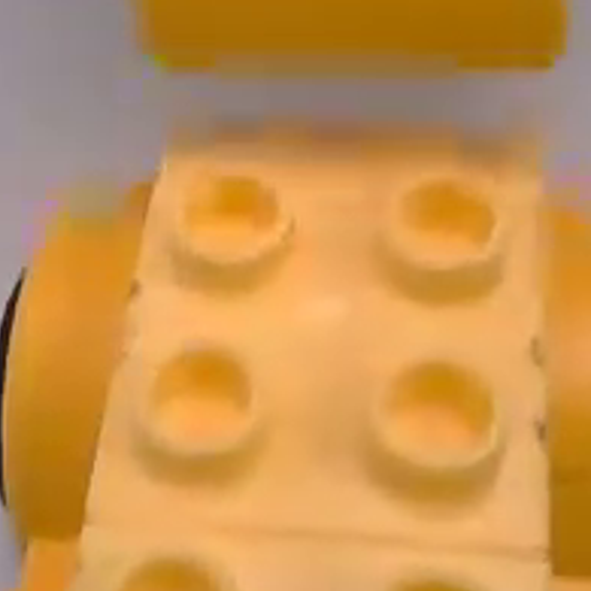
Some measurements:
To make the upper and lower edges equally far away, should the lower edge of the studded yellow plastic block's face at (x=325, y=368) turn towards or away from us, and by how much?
turn it 30 degrees away from us
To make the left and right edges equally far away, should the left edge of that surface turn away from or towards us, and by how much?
turn it 3 degrees towards us
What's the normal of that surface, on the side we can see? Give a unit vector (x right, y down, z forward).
[-0.06, -0.55, -0.83]
